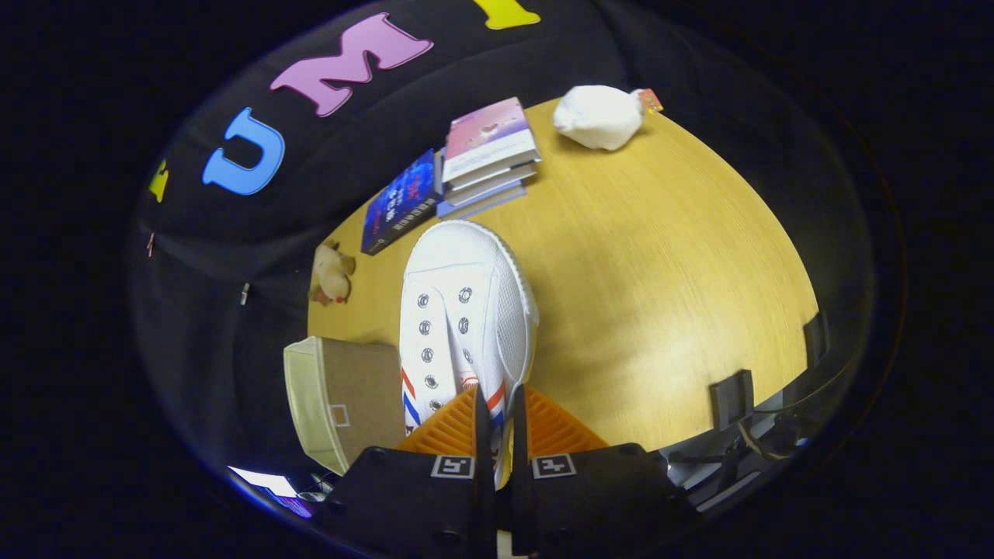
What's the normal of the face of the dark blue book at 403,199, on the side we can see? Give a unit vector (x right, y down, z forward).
x=-0.57, y=-0.24, z=-0.79
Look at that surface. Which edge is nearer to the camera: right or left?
the right edge
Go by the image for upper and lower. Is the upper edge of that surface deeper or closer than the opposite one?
deeper
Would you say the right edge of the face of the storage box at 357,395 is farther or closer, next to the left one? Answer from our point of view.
farther
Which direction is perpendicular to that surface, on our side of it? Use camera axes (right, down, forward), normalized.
x=0.89, y=-0.30, z=-0.35
